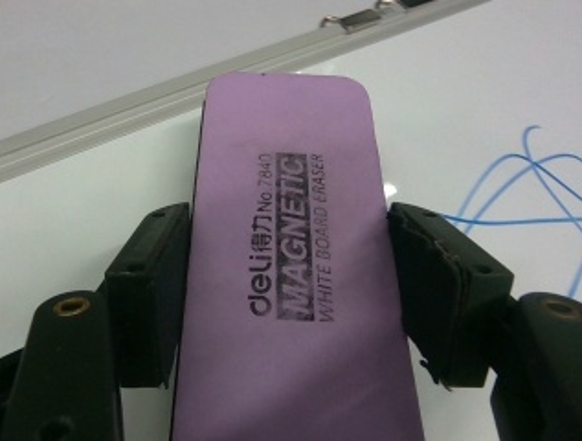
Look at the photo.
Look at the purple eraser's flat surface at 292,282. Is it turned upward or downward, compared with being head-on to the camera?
upward
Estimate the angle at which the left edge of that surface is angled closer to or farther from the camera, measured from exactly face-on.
8° closer to the camera
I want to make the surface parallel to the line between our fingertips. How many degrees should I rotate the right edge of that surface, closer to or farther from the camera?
turn it 2° closer to the camera
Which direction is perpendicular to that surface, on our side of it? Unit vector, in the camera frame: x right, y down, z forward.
[0.13, -0.44, -0.89]
